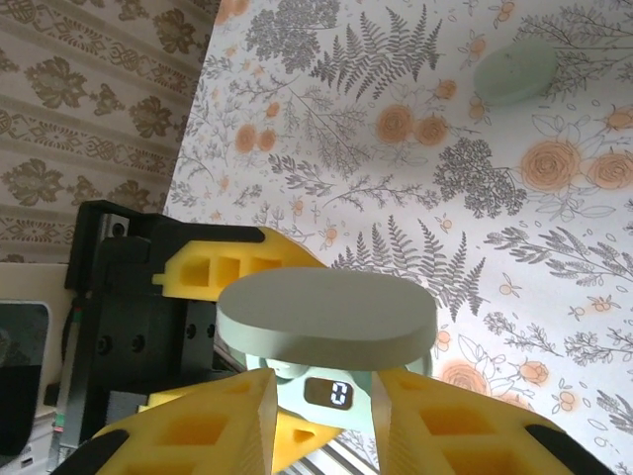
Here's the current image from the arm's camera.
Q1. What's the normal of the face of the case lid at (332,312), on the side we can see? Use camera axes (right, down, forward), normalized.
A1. [-0.04, -0.93, -0.36]

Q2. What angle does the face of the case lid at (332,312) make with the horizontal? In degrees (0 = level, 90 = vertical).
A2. 67 degrees

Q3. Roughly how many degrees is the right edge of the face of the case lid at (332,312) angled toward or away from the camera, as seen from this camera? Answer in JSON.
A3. {"direction": "toward", "degrees": 3}

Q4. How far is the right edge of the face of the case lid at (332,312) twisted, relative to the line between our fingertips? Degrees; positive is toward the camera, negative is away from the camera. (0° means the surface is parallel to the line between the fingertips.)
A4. 1

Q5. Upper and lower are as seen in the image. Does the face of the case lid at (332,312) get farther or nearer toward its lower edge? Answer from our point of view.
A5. nearer

